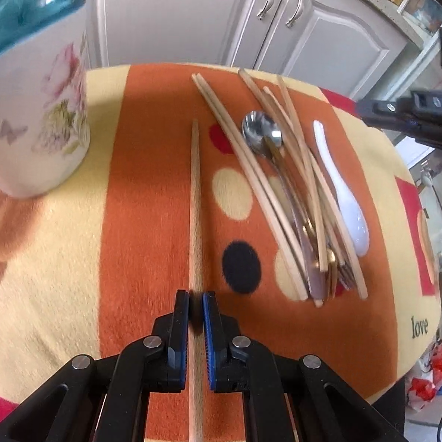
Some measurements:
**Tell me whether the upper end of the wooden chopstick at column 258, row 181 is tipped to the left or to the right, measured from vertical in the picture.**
left

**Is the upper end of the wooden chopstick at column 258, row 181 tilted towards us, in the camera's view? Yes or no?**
no

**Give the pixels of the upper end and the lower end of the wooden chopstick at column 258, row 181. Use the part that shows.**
column 194, row 73 and column 307, row 298

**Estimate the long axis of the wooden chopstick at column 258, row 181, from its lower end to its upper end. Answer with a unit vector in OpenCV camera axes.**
(-0.36, -0.90, 0.25)

